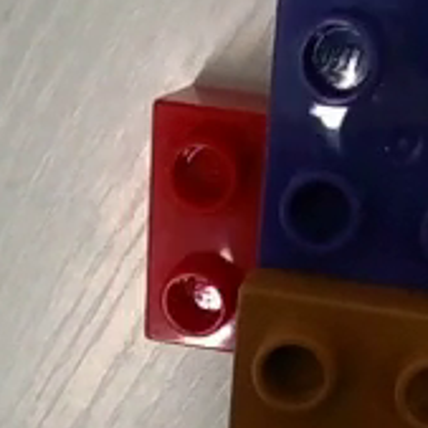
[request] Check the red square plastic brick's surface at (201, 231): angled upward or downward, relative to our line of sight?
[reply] Downward
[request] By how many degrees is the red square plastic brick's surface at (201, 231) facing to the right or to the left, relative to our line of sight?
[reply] To the left by 17°
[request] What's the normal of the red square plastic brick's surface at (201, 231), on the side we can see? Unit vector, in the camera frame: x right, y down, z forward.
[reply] [-0.28, 0.25, -0.93]
